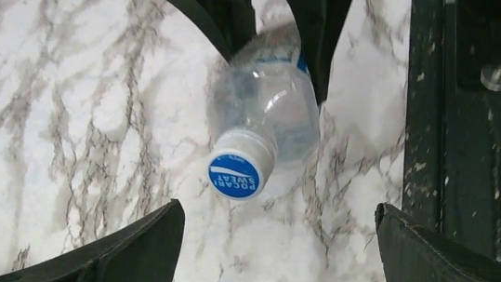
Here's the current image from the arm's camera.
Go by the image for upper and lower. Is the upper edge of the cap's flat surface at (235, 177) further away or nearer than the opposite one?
Nearer

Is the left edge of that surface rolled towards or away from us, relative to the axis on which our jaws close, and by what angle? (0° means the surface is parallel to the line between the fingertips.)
11° away

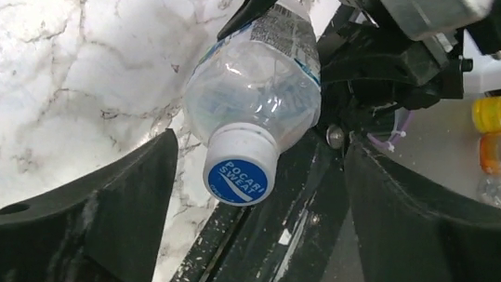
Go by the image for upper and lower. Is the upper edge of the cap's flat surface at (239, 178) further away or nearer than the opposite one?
Nearer

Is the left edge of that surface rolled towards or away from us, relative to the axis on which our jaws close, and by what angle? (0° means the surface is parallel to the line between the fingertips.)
4° away

